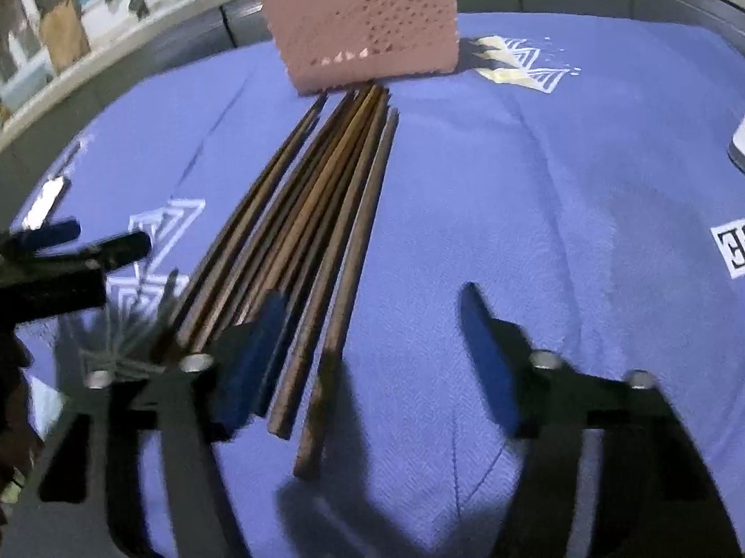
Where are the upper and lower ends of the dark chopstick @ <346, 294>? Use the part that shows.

<393, 108> and <301, 478>

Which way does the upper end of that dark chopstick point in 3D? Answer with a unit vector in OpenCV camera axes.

x=0.19, y=-0.88, z=0.43

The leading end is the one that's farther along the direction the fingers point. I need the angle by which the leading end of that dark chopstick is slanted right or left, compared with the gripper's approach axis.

14 degrees right

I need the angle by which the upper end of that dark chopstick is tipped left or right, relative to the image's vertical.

14 degrees right

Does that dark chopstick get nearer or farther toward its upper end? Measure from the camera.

farther

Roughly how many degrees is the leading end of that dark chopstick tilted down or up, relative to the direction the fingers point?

38 degrees up

